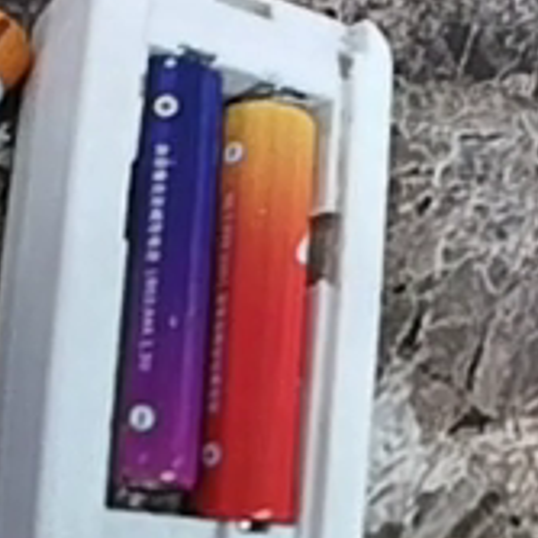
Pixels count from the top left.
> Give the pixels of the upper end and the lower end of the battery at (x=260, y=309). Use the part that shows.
(x=273, y=98) and (x=247, y=521)
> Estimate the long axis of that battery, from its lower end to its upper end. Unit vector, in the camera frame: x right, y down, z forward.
x=0.06, y=-0.96, z=0.28
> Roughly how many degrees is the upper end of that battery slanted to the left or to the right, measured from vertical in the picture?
right by 3°
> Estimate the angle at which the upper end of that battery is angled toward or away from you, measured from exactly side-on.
away by 15°
